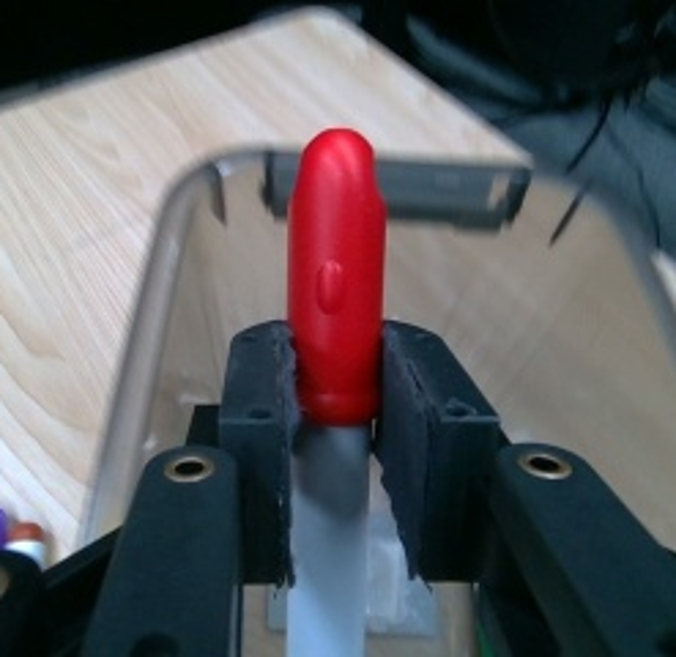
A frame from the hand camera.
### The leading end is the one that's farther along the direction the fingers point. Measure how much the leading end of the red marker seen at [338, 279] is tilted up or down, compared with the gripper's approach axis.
73° up

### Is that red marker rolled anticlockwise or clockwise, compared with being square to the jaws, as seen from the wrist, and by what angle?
2° clockwise

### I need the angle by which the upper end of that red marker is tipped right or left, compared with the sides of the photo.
2° right

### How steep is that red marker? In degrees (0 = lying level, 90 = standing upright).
35°

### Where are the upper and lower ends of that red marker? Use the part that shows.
[345, 129] and [332, 423]

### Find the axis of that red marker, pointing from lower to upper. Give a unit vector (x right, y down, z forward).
(0.04, -1.00, -0.01)

